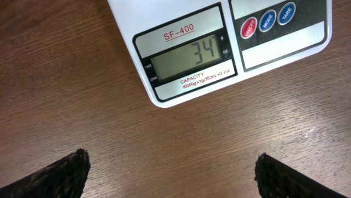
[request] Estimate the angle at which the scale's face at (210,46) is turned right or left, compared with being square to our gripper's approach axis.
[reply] right by 4 deg
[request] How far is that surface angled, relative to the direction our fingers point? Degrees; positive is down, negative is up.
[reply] -6
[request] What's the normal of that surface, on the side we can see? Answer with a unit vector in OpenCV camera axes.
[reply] x=0.06, y=0.34, z=-0.94
